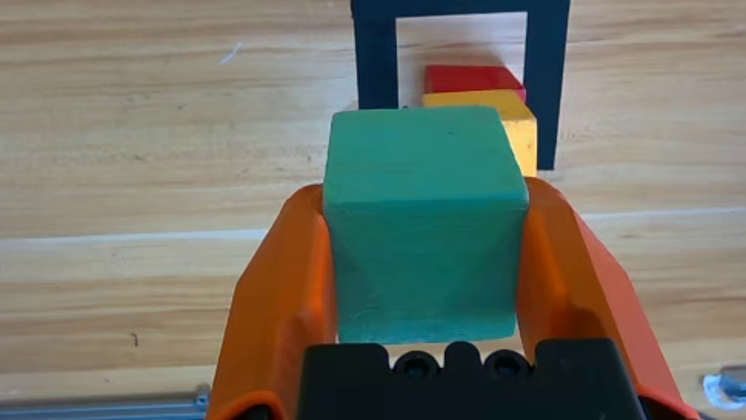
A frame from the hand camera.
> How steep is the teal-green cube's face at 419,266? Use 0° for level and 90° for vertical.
7°
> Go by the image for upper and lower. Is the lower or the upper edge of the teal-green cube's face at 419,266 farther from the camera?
the lower edge
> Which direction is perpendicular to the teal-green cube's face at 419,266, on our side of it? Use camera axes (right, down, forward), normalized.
x=-0.02, y=0.56, z=-0.83
